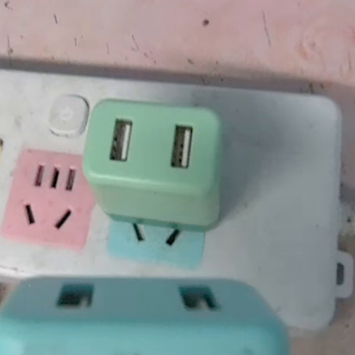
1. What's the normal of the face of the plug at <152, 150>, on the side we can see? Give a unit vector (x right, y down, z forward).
[-0.07, -0.27, -0.96]
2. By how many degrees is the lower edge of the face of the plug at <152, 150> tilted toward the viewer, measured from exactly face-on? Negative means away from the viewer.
18
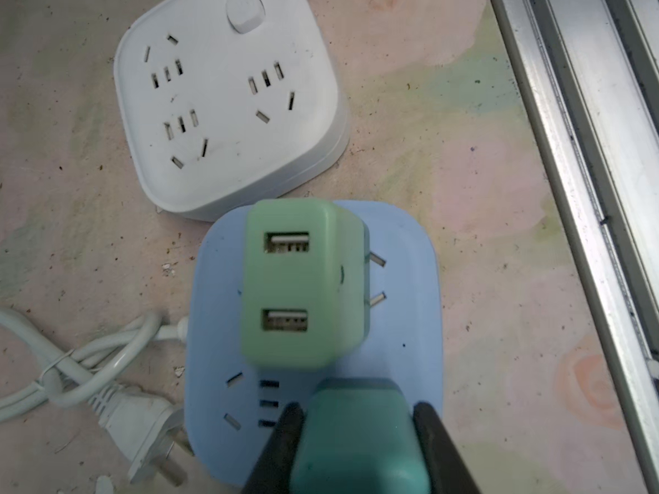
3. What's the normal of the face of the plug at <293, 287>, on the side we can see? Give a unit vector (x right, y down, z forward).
[-0.23, -0.02, -0.97]
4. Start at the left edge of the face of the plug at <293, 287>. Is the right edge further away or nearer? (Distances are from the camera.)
Nearer
